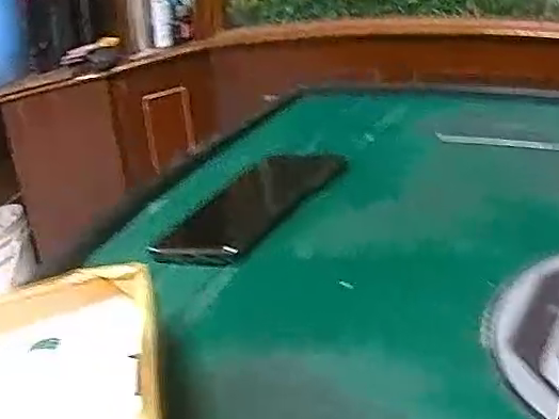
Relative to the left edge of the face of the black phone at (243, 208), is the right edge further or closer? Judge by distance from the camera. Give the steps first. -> Normal (right, down, forward): x=-0.15, y=-0.91, z=-0.39
Result: closer
